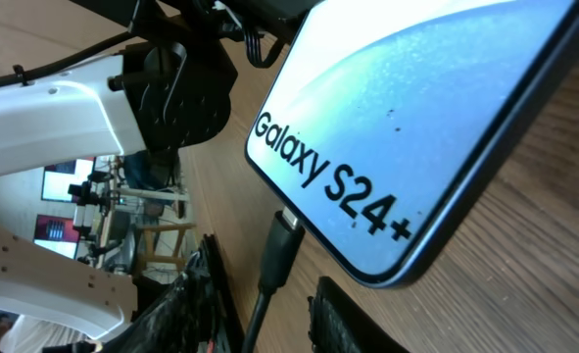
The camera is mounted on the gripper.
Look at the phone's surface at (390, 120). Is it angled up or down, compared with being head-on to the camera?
up
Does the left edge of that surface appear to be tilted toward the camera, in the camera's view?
no
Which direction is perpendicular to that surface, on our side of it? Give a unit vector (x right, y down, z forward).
[-0.71, -0.24, -0.66]
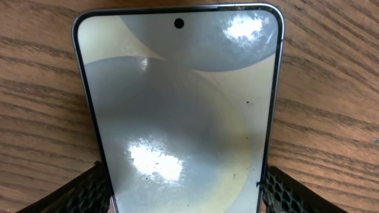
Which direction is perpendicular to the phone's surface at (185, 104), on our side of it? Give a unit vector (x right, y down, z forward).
[0.02, 0.36, -0.93]
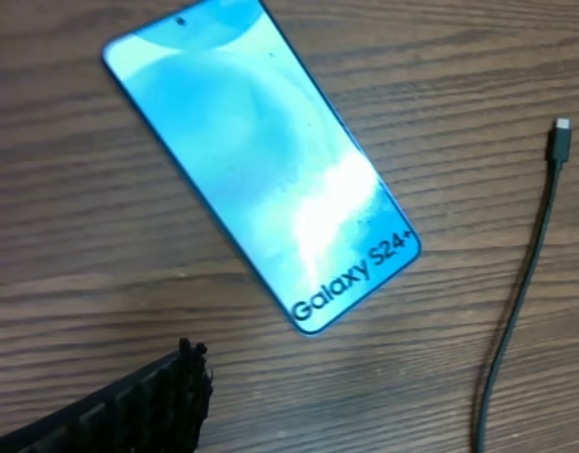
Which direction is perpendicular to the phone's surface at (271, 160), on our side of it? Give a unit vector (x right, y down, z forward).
[0.03, -0.04, -1.00]
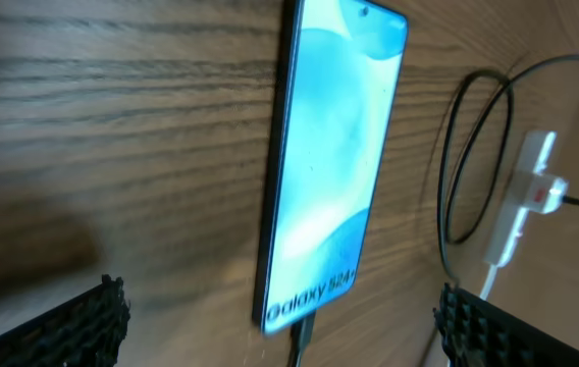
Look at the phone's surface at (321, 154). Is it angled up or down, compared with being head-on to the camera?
down
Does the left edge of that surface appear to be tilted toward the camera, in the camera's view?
yes
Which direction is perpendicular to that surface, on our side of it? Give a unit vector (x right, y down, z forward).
[0.66, 0.30, -0.69]
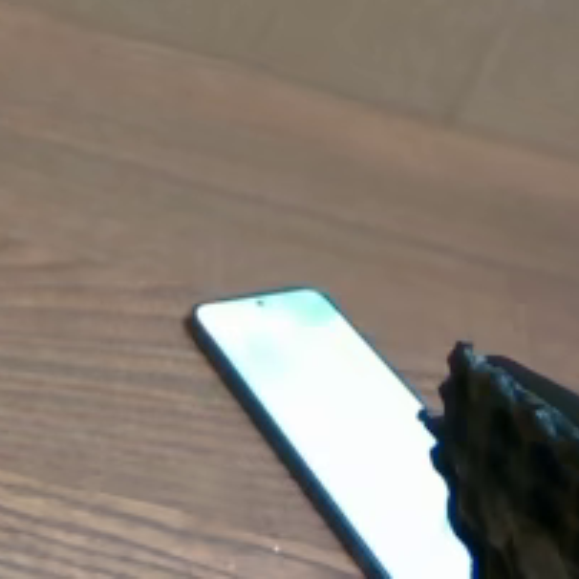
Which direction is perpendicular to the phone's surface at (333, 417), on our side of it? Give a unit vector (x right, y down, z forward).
[0.39, -0.72, -0.57]
